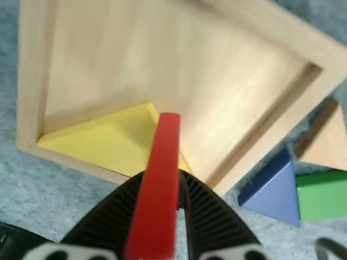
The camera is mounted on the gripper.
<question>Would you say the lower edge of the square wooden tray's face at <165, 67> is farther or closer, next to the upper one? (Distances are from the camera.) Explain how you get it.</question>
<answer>Normal (right, down, forward): x=-0.08, y=0.63, z=-0.77
Result: farther</answer>
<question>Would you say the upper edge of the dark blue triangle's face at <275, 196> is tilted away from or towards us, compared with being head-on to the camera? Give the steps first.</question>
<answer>Normal (right, down, forward): x=-0.09, y=0.60, z=-0.80
Result: towards</answer>
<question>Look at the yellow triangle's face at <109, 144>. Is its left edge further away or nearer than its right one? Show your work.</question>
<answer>Normal (right, down, forward): x=-0.09, y=0.63, z=-0.77
Result: further away</answer>
